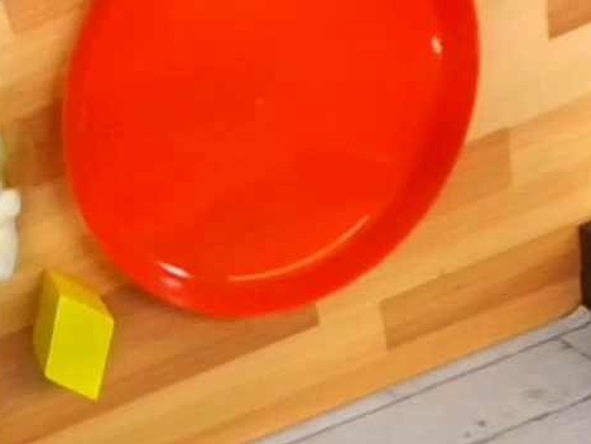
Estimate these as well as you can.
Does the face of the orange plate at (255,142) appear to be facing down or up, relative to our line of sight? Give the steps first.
Normal (right, down, forward): [0.28, 0.24, -0.93]
Result: Down.
